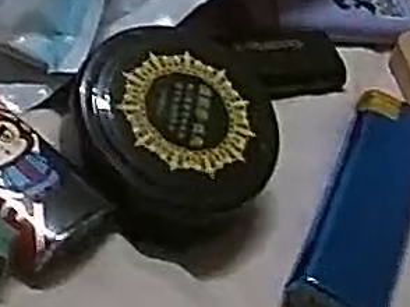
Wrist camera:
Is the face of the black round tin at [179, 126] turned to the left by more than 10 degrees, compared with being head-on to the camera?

No.

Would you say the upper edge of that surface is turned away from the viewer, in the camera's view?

Yes.

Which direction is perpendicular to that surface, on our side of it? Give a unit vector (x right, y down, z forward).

x=0.36, y=-0.51, z=-0.78

